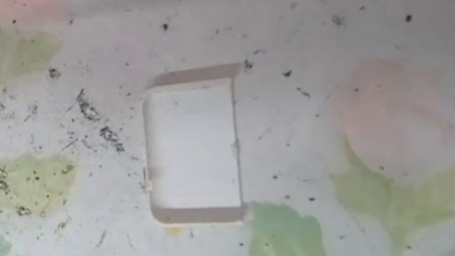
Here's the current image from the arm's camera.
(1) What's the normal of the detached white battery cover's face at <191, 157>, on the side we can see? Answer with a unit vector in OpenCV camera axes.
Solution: [0.06, -0.05, -1.00]
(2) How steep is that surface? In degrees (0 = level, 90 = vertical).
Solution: 1°
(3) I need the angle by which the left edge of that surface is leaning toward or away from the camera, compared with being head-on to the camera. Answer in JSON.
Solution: {"direction": "none", "degrees": 0}
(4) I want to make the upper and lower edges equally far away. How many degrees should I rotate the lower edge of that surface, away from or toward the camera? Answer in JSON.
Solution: {"turn": "none", "degrees": 0}
